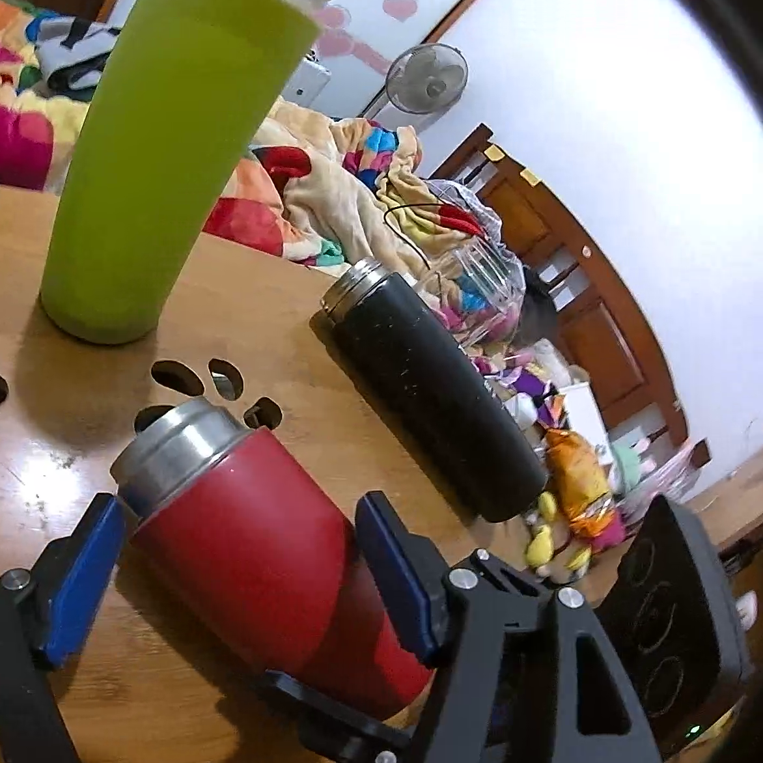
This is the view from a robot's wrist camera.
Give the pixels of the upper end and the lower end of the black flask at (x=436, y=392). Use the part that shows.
(x=338, y=279) and (x=521, y=513)

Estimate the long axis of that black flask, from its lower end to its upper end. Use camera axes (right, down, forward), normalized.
[-0.65, -0.75, -0.10]

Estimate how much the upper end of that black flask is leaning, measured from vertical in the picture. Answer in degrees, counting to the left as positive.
38

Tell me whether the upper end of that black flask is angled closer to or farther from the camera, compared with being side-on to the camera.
Closer to the camera

